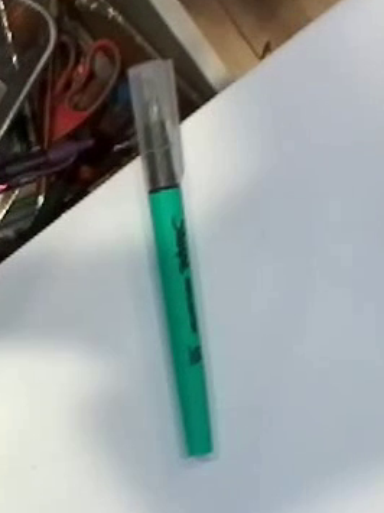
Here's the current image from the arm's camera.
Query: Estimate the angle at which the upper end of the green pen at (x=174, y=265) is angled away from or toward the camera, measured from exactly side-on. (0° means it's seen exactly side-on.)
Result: 1 degree toward the camera
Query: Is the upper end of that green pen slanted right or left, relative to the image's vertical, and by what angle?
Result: 8 degrees left
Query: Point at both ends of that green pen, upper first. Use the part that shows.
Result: (x=146, y=62) and (x=201, y=456)
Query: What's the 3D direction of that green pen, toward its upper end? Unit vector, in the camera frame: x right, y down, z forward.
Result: [-0.17, -0.99, -0.02]
